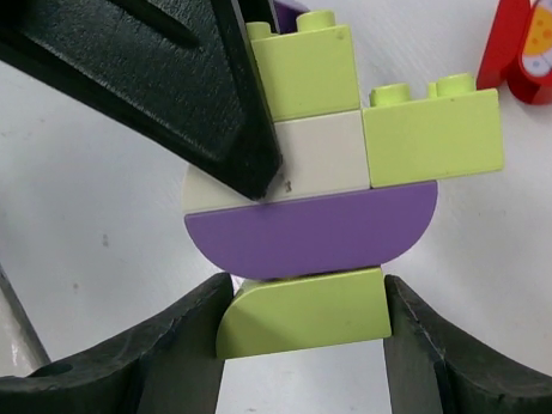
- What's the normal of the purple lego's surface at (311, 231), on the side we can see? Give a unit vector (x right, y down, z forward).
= [-0.12, 0.24, -0.96]
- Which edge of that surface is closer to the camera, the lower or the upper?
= upper
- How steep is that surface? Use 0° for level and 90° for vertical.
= 26 deg
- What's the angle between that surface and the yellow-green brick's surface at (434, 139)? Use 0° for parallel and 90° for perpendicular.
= 6 deg
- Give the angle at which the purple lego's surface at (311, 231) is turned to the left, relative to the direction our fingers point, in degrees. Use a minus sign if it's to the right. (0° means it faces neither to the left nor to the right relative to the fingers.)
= 1
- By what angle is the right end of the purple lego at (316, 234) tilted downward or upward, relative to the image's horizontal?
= up by 9 deg
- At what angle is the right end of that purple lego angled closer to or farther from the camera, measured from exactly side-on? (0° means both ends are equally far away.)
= closer by 6 deg
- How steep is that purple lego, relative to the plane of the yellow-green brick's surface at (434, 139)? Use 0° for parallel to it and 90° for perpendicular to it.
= 0 deg
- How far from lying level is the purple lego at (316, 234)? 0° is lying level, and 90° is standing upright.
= 5 deg
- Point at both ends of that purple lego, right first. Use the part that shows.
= (441, 215) and (190, 254)
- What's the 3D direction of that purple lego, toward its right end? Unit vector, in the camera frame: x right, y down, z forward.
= [0.97, -0.16, -0.17]
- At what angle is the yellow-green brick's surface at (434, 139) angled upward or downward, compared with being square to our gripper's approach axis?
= up by 40 deg
